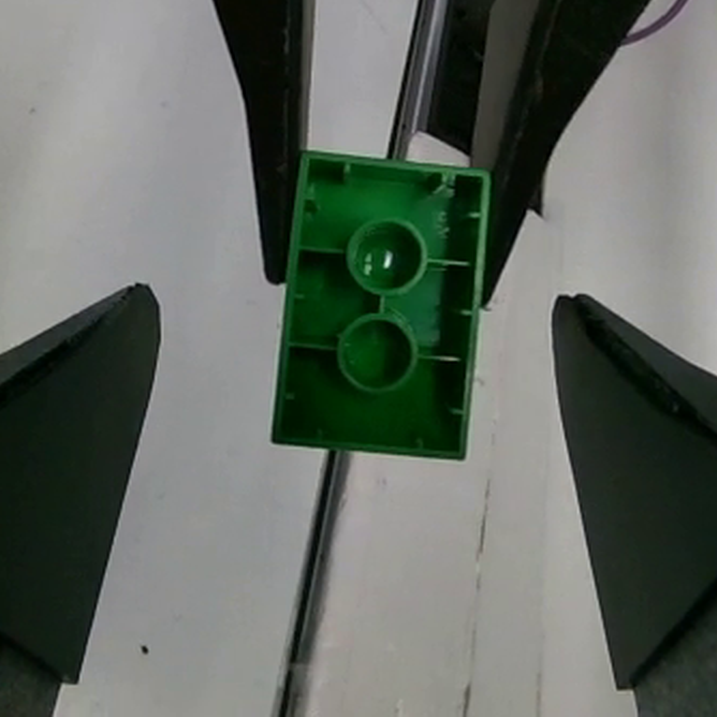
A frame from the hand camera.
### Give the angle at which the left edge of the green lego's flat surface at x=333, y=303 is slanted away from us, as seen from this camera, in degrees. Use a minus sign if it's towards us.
-4

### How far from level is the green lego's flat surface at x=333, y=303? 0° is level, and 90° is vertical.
29°

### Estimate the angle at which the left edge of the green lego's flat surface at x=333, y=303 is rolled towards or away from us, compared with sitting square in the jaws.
8° towards us

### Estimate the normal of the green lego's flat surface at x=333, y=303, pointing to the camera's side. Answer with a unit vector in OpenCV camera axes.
x=0.10, y=0.04, z=-0.99

